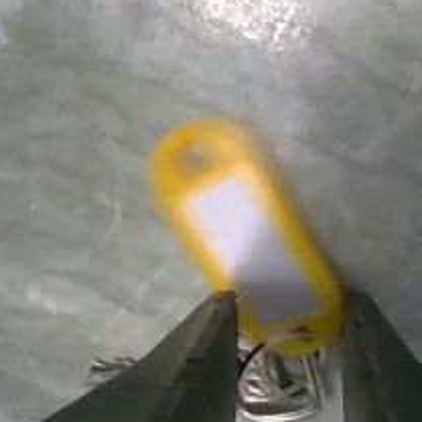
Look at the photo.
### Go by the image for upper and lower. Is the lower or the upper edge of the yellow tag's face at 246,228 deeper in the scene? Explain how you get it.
Normal (right, down, forward): [-0.36, 0.42, -0.83]
Result: Lower

